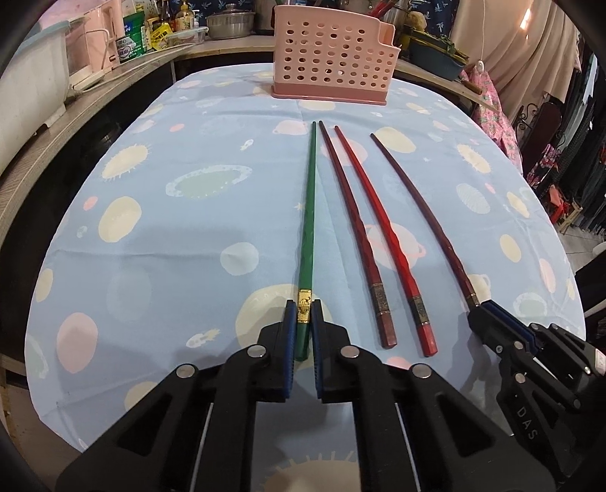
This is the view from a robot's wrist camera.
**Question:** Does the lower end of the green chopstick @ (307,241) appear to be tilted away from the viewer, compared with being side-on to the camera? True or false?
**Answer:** False.

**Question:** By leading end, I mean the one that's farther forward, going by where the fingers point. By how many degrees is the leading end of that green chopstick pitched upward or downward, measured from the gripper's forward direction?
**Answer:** Upward by 42 degrees.

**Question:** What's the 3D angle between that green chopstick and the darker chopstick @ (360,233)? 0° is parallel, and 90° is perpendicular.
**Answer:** 10 degrees.

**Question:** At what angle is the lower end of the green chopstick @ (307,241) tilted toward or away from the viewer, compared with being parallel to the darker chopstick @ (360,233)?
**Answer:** Toward the viewer by 2 degrees.

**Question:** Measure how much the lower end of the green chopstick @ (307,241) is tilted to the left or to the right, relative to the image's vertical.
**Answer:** To the left by 3 degrees.

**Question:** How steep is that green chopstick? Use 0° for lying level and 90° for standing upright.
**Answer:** 0 degrees.

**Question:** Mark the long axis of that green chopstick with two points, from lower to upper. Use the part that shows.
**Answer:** (300,361) and (314,121)

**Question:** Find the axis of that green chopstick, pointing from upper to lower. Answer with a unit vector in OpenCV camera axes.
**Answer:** (-0.06, 0.84, -0.54)

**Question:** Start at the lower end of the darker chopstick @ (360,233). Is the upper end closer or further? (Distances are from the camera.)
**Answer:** Further.

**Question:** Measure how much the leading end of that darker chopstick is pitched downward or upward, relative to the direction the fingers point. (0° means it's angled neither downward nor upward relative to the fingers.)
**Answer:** Upward by 42 degrees.

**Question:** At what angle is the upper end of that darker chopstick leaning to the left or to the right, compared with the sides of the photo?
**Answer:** To the left by 17 degrees.

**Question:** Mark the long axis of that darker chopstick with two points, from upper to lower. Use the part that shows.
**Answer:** (319,121) and (390,348)

